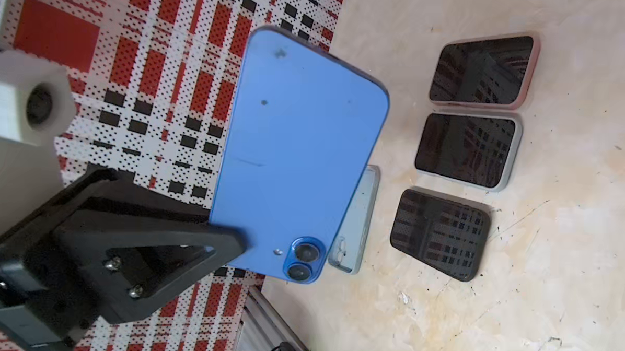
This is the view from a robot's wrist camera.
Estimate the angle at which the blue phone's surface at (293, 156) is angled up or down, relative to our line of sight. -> Down by 25 deg
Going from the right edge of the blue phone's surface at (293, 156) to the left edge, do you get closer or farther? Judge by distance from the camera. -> Farther
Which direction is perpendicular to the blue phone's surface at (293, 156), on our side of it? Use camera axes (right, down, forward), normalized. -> (-0.21, 0.44, -0.87)
